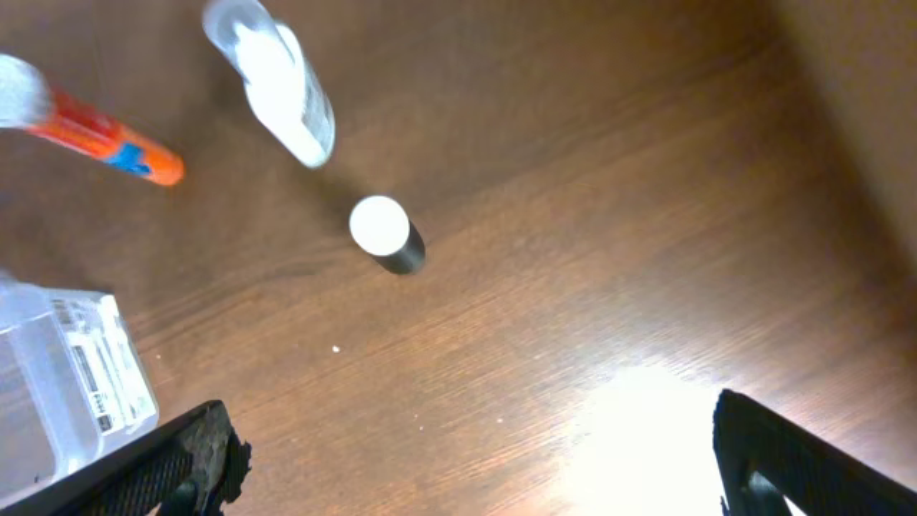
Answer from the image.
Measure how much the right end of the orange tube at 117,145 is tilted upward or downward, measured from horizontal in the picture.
25° down

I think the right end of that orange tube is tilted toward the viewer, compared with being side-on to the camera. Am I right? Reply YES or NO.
NO

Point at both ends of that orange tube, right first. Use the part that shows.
182,176 and 39,109

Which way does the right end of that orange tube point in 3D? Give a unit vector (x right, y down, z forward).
[-0.05, 0.08, 1.00]

